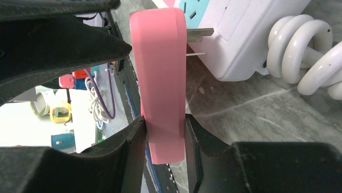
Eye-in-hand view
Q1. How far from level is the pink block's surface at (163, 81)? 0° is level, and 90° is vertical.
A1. 63 deg

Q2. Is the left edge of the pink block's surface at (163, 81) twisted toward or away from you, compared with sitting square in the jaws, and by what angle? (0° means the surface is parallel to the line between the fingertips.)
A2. 1 deg toward

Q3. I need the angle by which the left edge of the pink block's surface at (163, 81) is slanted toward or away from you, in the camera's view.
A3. 2 deg away

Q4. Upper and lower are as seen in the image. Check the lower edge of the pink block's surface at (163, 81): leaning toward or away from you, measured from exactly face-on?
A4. away

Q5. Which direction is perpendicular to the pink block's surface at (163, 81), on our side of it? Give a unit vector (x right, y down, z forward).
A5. [0.00, 0.57, -0.82]

